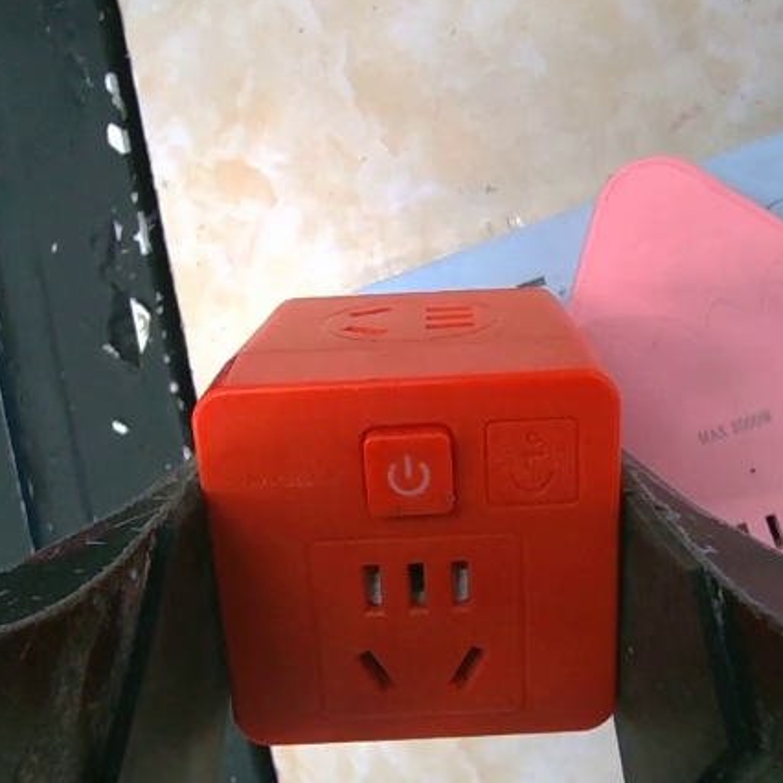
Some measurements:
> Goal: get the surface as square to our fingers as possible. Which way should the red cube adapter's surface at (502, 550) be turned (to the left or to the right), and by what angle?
turn it 1 degree left
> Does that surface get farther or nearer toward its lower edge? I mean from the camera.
farther
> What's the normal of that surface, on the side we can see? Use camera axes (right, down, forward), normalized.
[-0.04, 0.29, -0.96]
